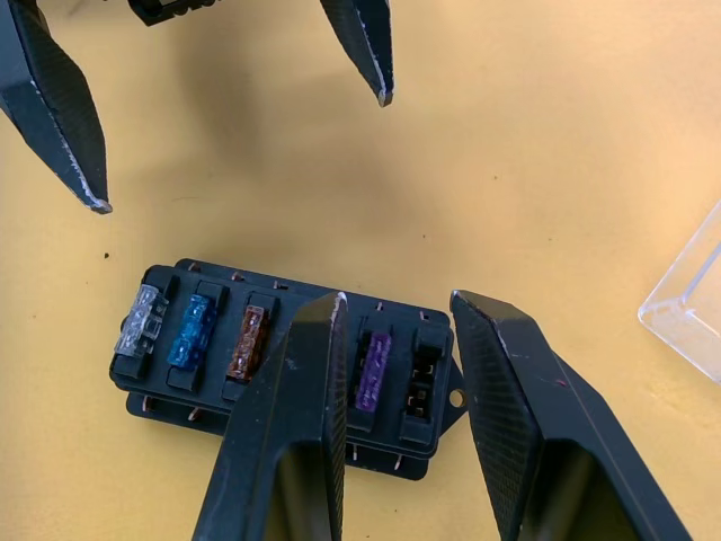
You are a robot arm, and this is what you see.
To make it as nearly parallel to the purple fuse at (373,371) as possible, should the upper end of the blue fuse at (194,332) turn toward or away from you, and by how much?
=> Turn it away from me by 1 degree.
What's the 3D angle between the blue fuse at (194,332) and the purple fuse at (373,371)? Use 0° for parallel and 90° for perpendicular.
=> 2 degrees.
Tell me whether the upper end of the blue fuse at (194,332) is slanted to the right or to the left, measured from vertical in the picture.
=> Right.
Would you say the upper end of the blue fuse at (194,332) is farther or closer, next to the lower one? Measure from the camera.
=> Farther.
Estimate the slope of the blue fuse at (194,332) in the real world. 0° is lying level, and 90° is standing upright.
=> 5 degrees.
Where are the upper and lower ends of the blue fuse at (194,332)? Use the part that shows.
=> (207,297) and (181,369)
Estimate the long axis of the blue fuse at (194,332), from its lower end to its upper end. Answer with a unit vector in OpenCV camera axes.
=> (0.21, -0.91, 0.37)
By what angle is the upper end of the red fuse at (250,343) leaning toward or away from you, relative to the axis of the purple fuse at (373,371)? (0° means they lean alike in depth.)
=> Toward by 1 degree.
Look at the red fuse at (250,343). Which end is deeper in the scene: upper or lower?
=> Upper.
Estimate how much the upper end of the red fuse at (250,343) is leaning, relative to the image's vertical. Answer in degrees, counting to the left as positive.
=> -14
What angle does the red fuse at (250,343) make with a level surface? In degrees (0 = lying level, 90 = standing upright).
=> 4 degrees.
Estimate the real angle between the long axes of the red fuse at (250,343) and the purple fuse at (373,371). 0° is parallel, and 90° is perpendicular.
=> 5 degrees.
